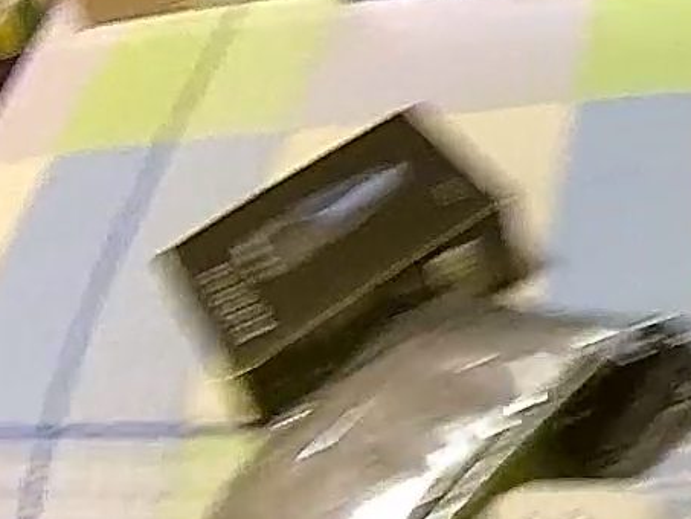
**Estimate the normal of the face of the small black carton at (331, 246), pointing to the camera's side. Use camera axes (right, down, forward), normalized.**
[-0.26, -0.67, -0.69]

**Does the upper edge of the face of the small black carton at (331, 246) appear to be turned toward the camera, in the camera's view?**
no

